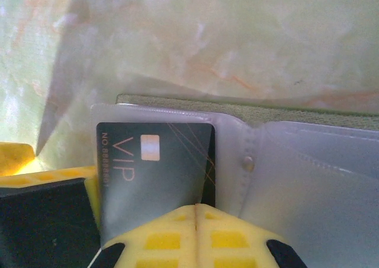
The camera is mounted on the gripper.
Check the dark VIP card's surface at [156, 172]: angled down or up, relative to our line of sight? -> down
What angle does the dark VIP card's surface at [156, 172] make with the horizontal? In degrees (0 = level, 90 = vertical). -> 21°
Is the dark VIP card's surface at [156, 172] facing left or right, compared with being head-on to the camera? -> left
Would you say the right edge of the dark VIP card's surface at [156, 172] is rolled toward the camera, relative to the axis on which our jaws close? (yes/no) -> yes
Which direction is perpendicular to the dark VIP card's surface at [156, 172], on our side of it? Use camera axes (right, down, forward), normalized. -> [-0.20, 0.12, -0.97]
